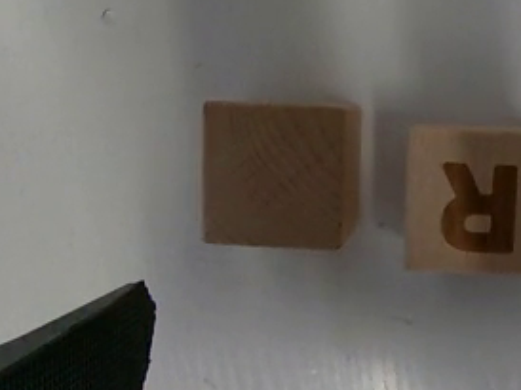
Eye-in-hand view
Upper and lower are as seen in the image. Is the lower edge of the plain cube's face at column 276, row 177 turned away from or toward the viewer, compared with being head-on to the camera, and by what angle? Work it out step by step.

Normal (right, down, forward): [-0.25, 0.13, -0.96]
Result: away by 6°

